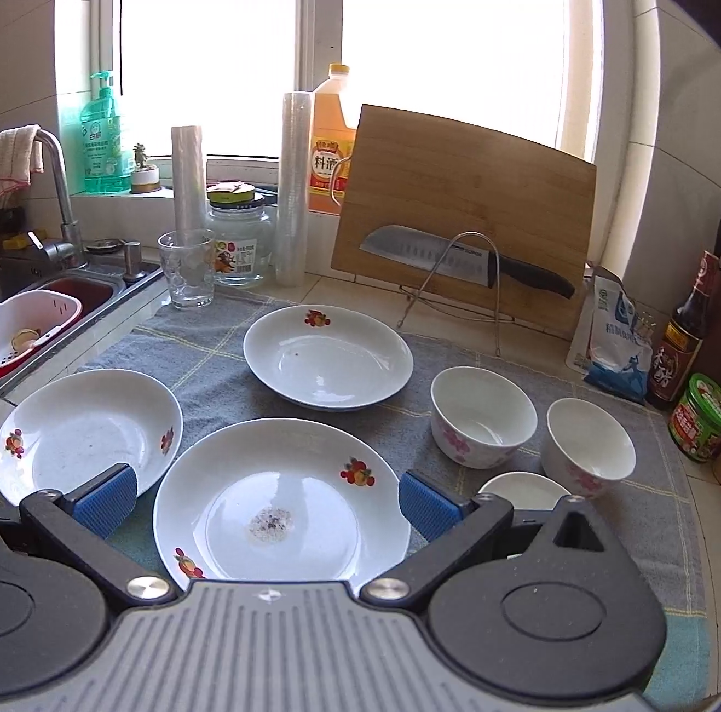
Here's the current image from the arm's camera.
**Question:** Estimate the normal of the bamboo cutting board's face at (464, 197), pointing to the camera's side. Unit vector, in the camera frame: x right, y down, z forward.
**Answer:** (-0.15, 0.15, -0.98)

